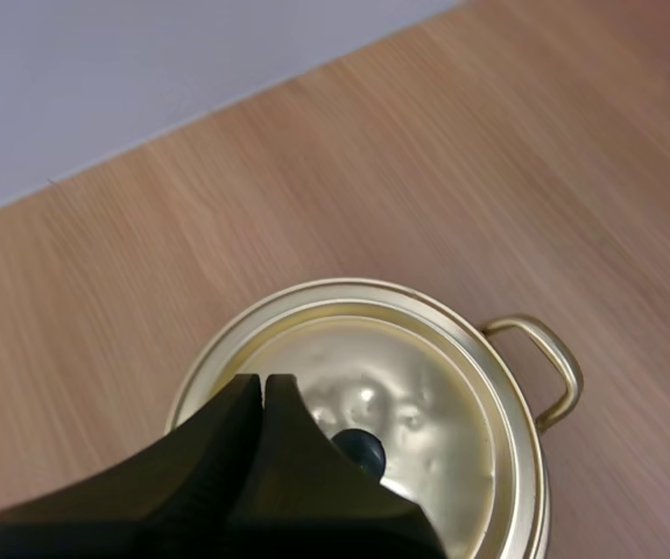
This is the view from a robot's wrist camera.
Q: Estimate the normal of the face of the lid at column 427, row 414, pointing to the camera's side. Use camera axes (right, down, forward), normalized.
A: [0.00, -0.37, -0.93]
